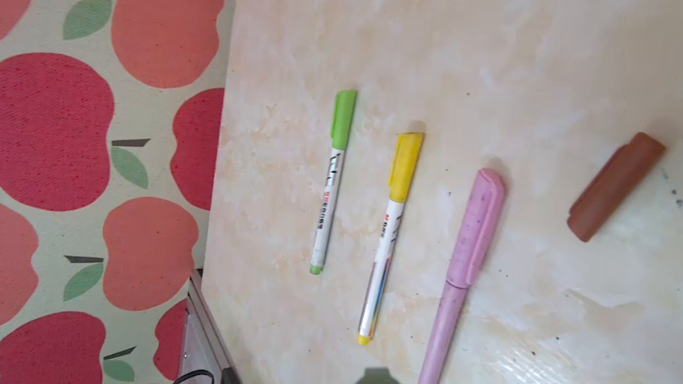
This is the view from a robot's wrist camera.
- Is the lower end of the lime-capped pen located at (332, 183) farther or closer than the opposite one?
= farther
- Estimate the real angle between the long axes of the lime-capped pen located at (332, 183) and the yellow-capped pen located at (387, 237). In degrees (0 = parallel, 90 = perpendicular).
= 2 degrees
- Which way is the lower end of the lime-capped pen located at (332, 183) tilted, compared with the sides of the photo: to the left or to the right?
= to the left
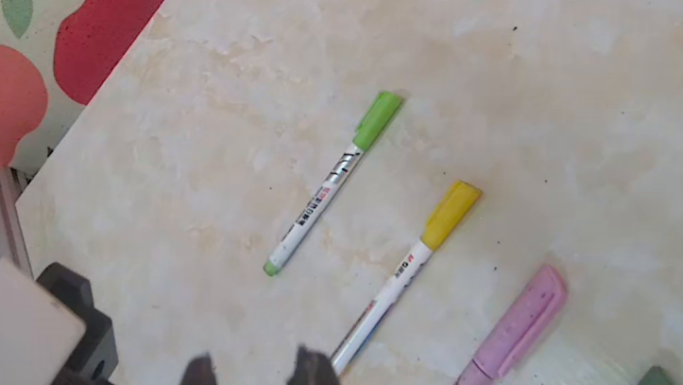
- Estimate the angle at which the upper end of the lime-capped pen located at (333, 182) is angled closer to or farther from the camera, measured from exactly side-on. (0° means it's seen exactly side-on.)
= closer to the camera by 8 degrees
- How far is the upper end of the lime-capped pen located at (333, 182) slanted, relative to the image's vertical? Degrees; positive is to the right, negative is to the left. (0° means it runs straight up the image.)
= 35
